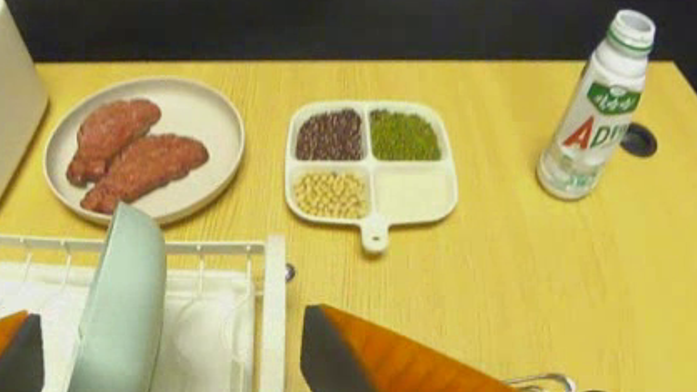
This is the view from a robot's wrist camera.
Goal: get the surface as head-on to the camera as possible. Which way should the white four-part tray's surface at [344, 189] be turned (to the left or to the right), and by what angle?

turn it left by 5 degrees

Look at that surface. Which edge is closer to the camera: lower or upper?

lower

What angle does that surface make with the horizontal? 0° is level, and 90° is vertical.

0 degrees

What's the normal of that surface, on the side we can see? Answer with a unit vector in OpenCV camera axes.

x=0.08, y=-0.62, z=-0.78

